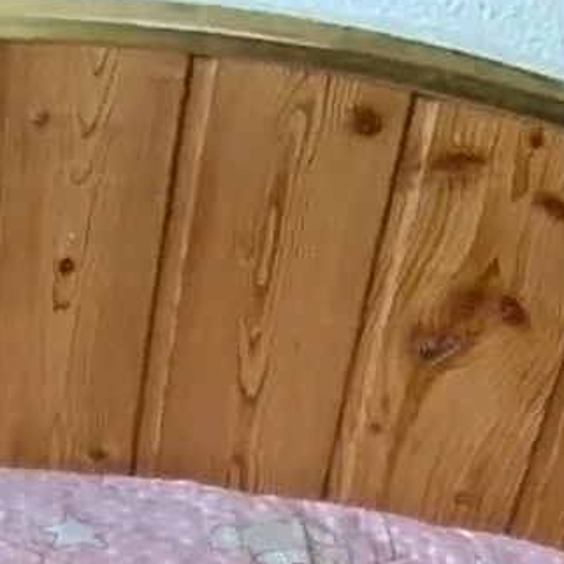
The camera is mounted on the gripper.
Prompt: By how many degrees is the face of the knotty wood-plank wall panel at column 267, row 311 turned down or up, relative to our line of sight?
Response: down by 11 degrees

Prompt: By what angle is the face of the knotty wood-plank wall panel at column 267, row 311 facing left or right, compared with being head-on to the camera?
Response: 0 degrees

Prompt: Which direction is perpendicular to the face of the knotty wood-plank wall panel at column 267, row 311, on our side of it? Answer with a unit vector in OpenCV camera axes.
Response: x=0.01, y=0.17, z=-0.99

